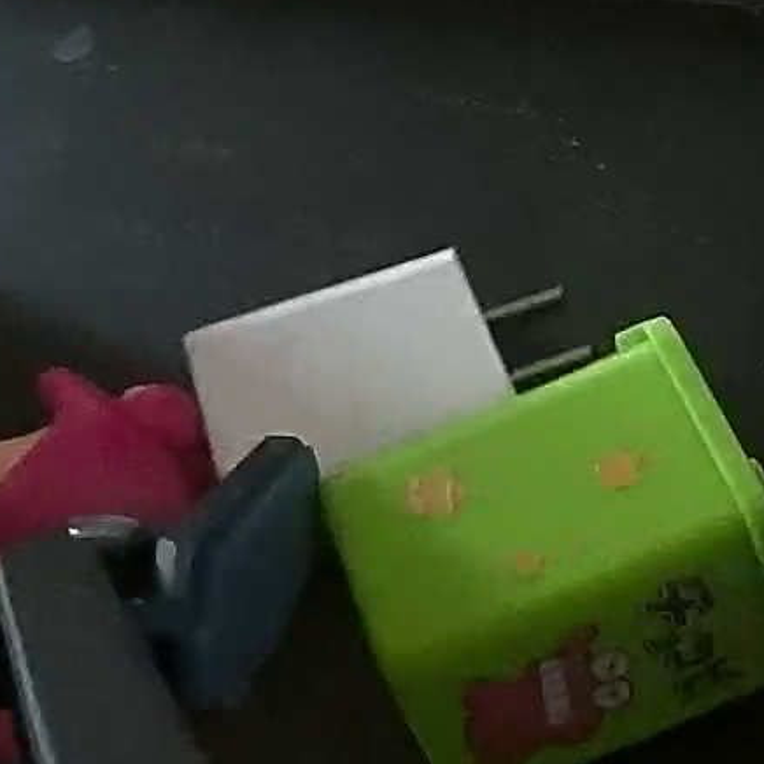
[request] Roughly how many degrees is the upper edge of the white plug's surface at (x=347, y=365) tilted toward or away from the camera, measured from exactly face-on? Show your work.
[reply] Normal (right, down, forward): x=-0.14, y=-0.54, z=-0.83
Result: away by 34 degrees
